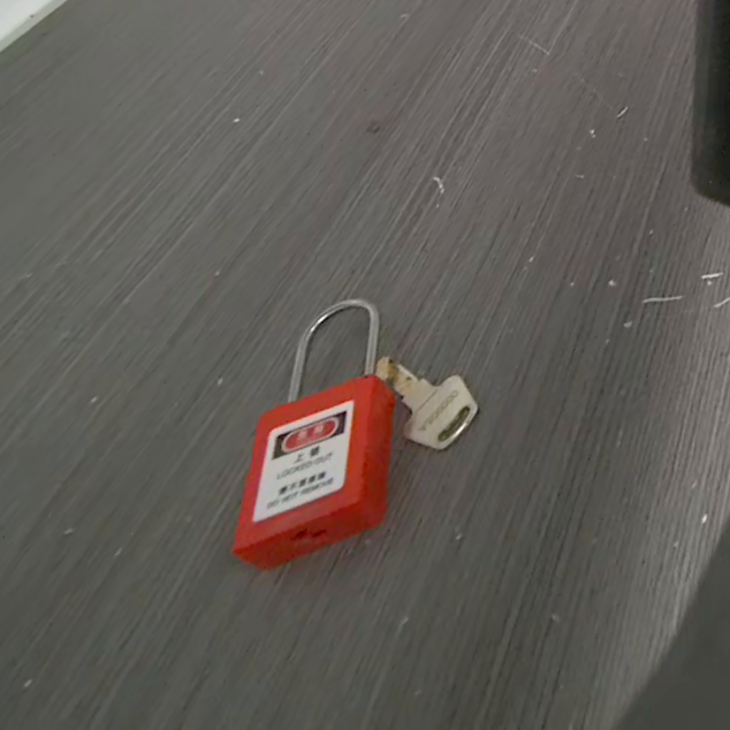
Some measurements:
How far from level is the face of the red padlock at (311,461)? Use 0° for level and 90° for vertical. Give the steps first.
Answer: Normal (right, down, forward): [-0.44, -0.49, -0.75]
Up: [-0.45, -0.49, -0.75]
Result: 1 degree
